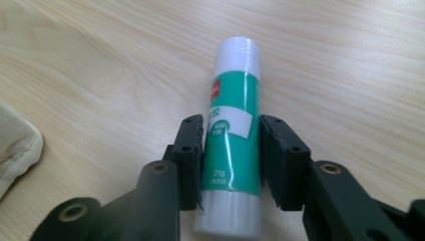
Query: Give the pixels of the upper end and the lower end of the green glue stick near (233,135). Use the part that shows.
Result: (237,37) and (229,237)
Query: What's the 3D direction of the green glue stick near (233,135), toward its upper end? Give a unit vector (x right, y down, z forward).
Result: [0.08, -0.89, 0.45]
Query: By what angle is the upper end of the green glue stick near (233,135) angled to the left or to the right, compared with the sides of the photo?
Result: 2° right
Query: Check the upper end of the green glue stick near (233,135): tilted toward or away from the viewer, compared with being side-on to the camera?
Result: away
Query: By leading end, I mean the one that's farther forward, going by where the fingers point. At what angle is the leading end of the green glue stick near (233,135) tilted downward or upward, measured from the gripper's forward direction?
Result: 46° up
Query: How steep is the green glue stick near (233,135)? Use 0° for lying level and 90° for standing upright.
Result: 3°
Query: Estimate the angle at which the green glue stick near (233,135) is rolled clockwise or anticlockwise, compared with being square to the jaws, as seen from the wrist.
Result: 6° clockwise
